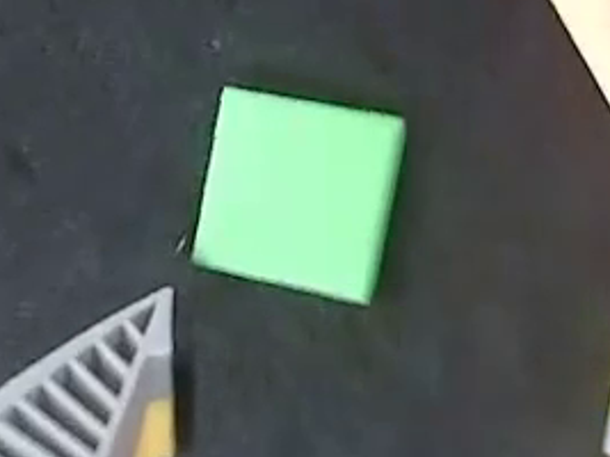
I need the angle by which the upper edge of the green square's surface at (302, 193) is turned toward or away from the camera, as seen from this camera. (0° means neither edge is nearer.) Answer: 4° toward
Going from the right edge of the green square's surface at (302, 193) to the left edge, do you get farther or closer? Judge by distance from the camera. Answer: farther
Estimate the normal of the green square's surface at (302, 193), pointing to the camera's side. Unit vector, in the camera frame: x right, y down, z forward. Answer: x=-0.21, y=0.10, z=-0.97
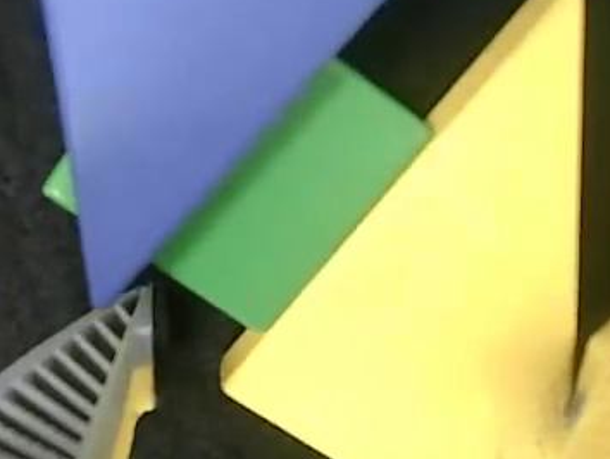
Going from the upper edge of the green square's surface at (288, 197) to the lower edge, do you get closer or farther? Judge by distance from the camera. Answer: farther
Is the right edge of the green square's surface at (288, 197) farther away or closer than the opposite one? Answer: farther away
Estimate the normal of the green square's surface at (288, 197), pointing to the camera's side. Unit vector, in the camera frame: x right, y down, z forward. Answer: x=0.19, y=0.45, z=-0.87
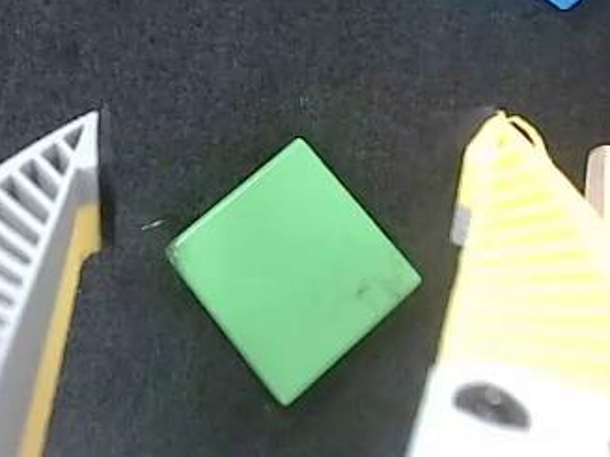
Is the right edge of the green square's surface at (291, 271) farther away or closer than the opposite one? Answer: farther away
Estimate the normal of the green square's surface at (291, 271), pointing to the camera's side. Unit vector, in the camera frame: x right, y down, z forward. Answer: x=0.18, y=-0.08, z=-0.98
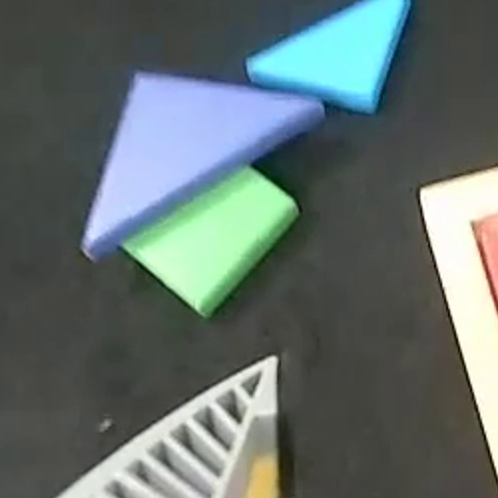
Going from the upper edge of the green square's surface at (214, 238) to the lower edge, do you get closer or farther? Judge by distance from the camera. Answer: closer
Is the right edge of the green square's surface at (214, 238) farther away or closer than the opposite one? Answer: closer
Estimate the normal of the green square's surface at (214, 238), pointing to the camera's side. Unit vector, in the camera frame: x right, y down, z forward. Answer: x=-0.21, y=-0.28, z=-0.94
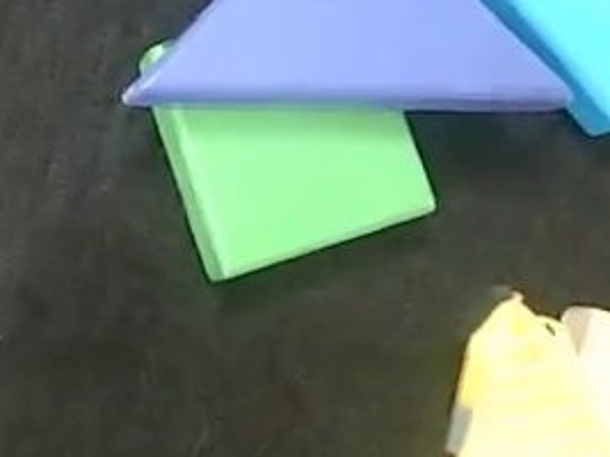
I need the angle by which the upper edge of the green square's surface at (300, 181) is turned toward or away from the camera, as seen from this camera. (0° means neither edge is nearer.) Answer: 6° away
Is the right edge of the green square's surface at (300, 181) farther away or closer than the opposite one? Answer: farther away
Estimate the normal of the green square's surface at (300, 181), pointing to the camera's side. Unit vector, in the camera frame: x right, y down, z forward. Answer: x=0.35, y=-0.05, z=-0.94
